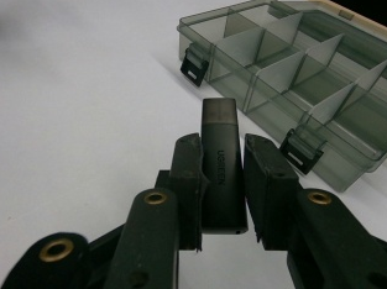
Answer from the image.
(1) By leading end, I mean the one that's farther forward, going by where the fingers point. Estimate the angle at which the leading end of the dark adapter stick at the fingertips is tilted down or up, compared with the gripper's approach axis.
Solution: Up by 46 degrees.
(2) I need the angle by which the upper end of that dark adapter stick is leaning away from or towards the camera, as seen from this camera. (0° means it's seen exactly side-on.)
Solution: Away by 22 degrees.
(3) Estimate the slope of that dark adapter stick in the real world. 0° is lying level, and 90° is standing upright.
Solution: 14 degrees.
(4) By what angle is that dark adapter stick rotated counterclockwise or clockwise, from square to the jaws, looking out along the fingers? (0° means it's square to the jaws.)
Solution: Counterclockwise by 3 degrees.
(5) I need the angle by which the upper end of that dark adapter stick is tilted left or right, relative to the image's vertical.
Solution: Left by 4 degrees.
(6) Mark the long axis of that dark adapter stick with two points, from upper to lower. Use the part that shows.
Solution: 217,98 and 227,233
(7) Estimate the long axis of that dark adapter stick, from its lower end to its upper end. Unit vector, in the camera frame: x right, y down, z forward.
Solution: x=-0.02, y=-0.90, z=0.43
